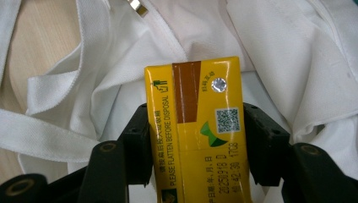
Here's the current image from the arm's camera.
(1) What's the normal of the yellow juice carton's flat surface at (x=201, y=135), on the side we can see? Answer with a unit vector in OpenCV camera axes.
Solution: x=0.00, y=0.08, z=-1.00
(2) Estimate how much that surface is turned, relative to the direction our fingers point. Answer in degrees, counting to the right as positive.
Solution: 0
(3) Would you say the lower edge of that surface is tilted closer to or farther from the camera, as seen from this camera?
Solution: Farther
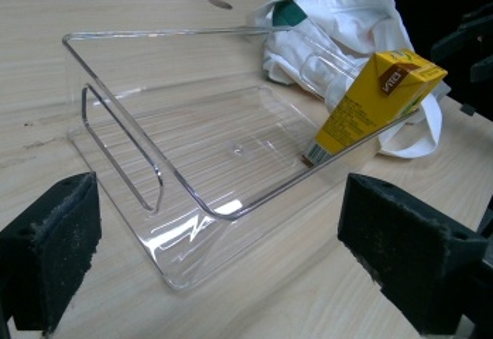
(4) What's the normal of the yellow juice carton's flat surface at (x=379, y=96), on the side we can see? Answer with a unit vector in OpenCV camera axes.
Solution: x=-0.59, y=0.33, z=-0.74
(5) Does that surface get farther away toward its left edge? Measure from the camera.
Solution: Yep
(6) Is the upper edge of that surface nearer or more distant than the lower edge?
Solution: Nearer
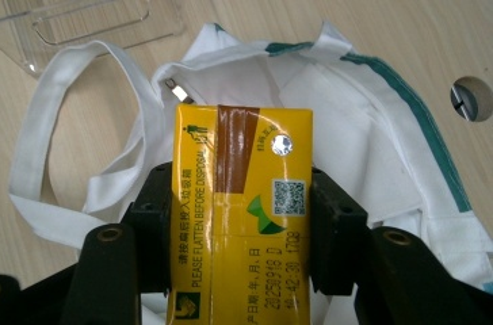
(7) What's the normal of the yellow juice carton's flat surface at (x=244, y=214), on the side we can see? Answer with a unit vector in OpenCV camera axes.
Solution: x=0.20, y=-0.10, z=-0.98
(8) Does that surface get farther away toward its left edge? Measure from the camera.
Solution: Nope
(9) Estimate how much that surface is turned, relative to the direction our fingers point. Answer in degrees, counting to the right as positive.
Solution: 3
